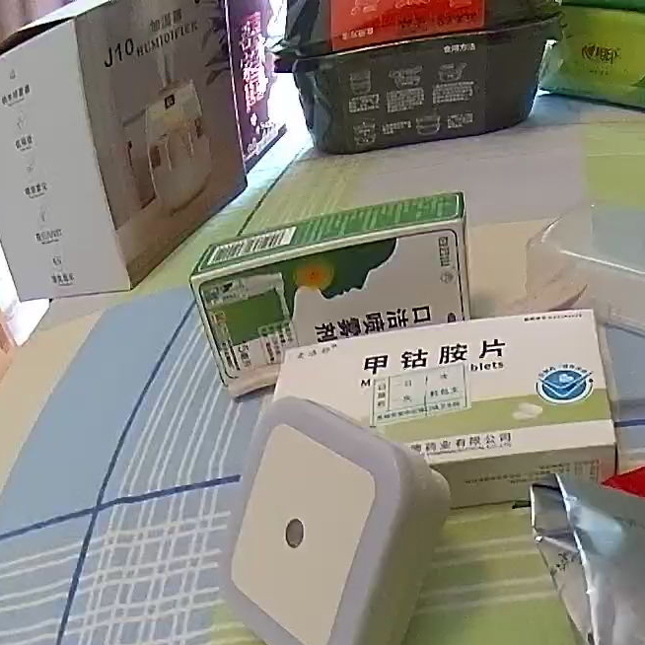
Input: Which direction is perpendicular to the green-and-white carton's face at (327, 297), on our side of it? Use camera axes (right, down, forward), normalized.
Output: x=-0.12, y=0.48, z=-0.87
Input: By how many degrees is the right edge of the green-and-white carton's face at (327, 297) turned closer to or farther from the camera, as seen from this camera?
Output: closer to the camera by 8°
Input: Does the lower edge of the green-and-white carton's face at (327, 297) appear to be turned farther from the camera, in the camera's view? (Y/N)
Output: Y
